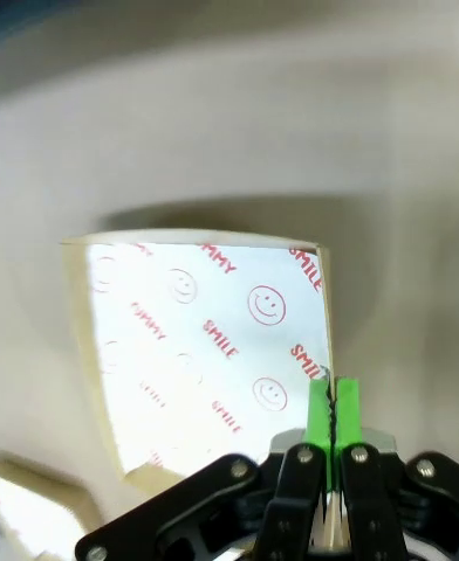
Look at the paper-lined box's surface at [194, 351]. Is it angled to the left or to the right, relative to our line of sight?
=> Left
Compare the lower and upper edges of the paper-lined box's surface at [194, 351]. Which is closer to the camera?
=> Upper
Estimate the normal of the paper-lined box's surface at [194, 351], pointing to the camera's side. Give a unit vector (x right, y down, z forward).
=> [-0.42, 0.30, -0.86]
